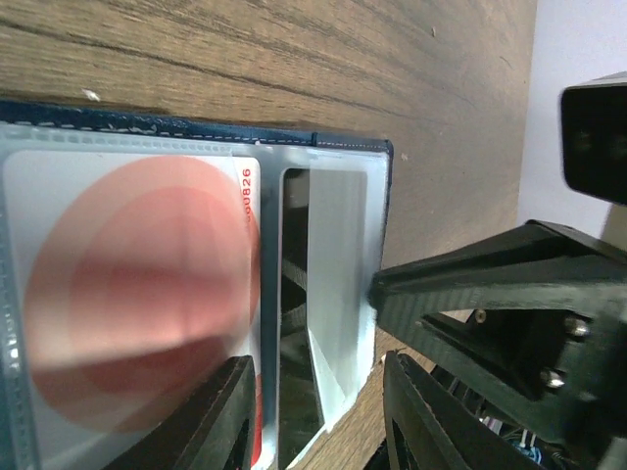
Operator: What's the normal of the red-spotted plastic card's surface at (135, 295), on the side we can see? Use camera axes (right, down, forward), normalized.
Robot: (0.78, 0.10, -0.62)
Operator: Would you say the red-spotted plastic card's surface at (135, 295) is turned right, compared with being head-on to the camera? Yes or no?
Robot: yes
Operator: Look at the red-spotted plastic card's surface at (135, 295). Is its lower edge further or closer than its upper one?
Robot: further
